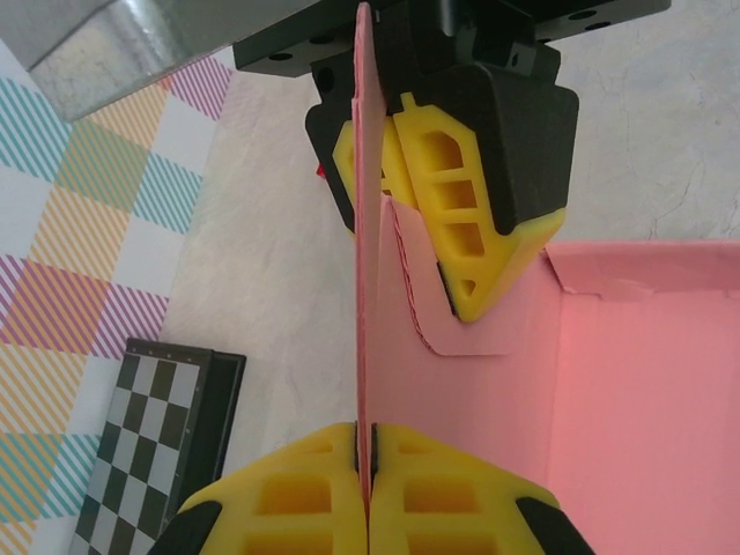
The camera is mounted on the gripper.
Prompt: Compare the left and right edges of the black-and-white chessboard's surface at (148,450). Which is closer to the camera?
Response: right

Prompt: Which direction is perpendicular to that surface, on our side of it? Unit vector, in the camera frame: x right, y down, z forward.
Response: [-0.58, -0.29, -0.76]

